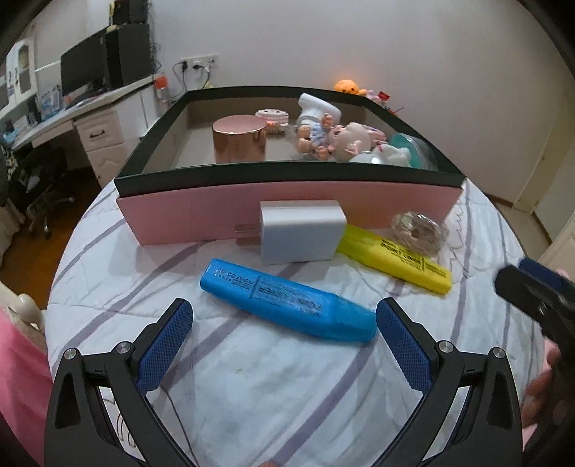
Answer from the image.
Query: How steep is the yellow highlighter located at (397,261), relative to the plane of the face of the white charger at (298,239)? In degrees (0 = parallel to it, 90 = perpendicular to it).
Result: 34°
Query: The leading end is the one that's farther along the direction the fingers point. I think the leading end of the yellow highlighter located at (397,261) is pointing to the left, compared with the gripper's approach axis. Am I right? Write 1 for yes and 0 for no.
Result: 1
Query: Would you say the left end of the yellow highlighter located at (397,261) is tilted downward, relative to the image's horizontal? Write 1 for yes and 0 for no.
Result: 0
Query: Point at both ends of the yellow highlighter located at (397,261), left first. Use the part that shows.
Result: (342,236) and (451,287)
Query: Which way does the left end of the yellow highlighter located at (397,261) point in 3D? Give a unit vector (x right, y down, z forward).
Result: [-0.90, -0.40, 0.19]
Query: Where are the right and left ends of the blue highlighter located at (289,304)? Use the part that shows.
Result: (376,331) and (204,270)
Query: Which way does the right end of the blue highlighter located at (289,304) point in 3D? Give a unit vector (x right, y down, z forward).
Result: [0.94, 0.30, -0.18]
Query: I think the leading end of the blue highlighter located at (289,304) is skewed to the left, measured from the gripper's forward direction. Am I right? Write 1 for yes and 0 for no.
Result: 1
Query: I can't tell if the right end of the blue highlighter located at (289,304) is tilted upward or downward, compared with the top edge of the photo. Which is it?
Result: down
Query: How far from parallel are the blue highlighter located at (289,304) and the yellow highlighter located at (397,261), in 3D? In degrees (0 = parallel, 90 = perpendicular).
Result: 6°
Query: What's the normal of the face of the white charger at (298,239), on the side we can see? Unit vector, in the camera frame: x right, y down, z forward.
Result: [0.16, 0.69, -0.71]
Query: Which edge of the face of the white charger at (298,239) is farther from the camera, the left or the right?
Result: right
